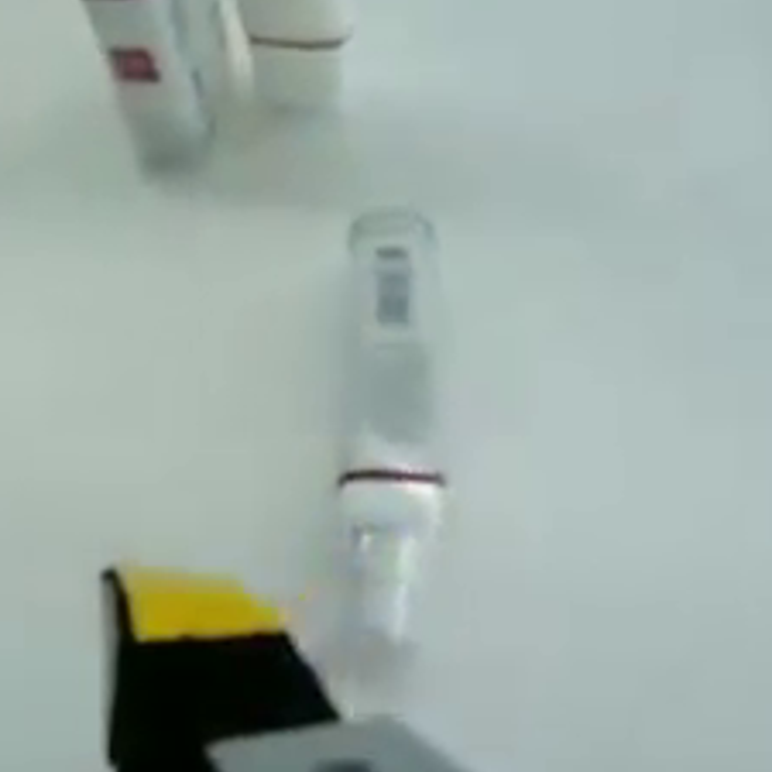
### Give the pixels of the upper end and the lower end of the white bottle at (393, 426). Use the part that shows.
(379, 212) and (379, 640)

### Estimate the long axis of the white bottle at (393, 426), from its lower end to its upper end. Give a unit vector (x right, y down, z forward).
x=-0.05, y=-0.90, z=0.43

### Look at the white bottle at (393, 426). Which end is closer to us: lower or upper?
Lower

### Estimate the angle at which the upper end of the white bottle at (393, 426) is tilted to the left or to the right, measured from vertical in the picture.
0°

